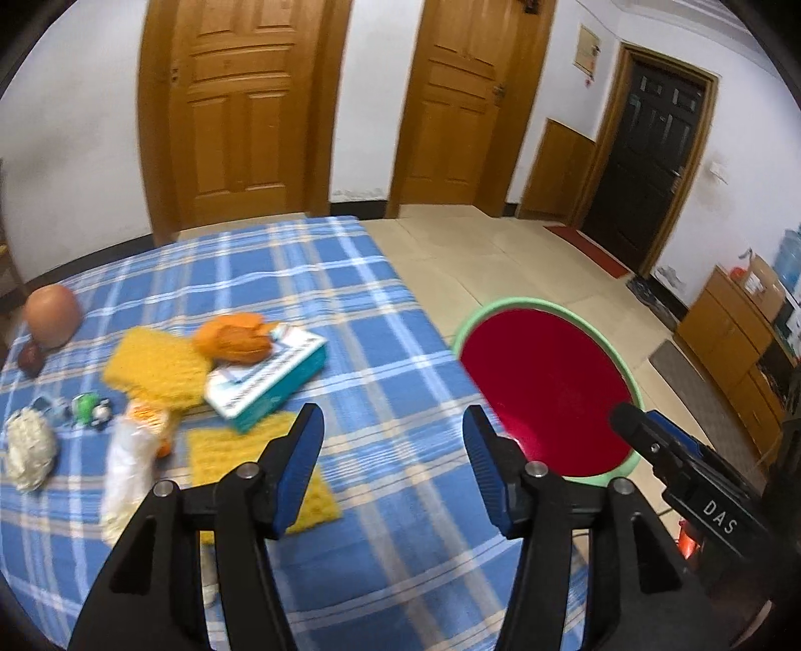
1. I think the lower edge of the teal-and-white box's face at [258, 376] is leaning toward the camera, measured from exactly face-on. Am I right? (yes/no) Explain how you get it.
Normal (right, down, forward): (-0.01, -0.81, -0.58)
Result: Yes
